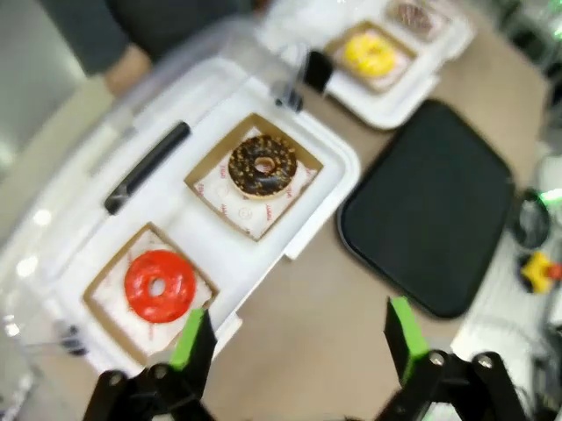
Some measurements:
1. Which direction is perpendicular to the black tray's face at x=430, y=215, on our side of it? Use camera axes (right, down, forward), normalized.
x=0.11, y=-0.26, z=-0.96
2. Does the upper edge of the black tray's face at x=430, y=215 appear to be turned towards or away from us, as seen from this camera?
Away.
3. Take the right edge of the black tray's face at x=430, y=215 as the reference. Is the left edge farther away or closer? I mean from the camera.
Closer.
